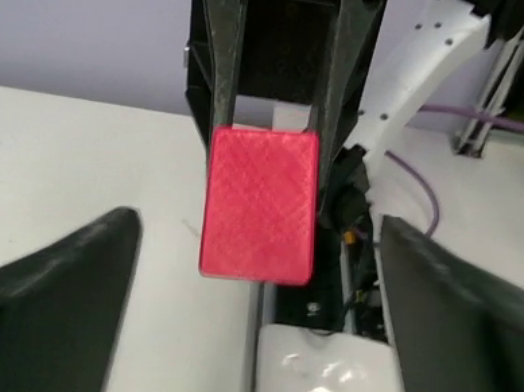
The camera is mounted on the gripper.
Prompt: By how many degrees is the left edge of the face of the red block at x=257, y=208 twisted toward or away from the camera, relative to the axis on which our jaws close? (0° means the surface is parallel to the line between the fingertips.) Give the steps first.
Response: Normal (right, down, forward): (-0.04, -0.23, -0.97)
Line between the fingertips: (1.00, 0.01, -0.03)
Result: 0°

